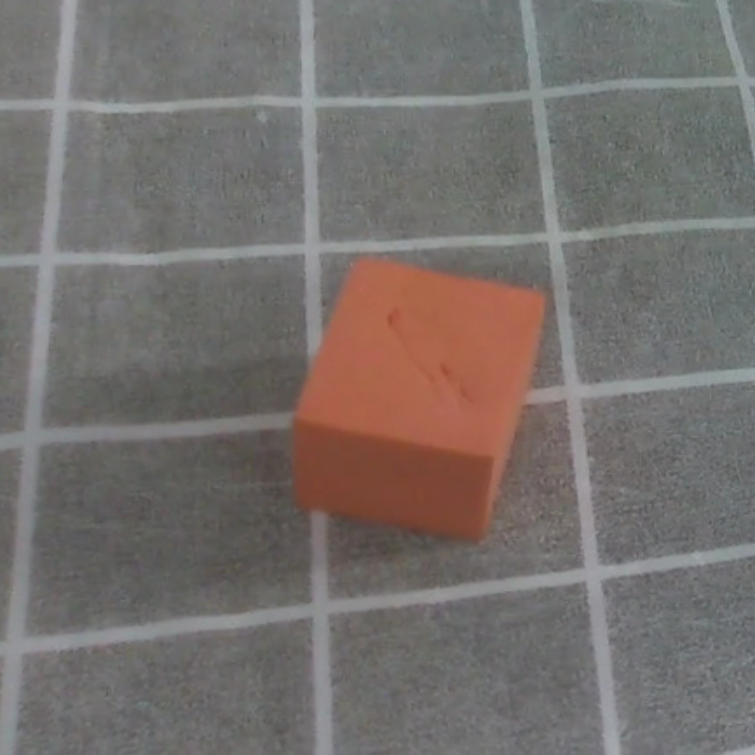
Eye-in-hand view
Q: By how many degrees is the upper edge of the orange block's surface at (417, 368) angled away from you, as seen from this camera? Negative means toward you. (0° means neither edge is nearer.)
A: 30
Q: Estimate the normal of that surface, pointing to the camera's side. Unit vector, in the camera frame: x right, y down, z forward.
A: x=0.05, y=-0.50, z=-0.86
